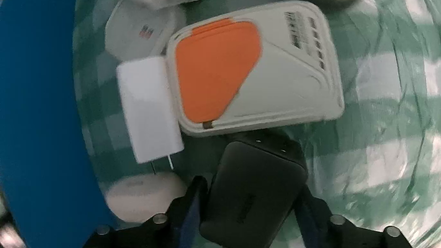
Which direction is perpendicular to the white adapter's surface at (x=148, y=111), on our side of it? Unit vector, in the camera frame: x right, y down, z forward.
[0.17, 0.05, -0.98]
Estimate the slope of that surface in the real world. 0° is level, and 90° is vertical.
28°
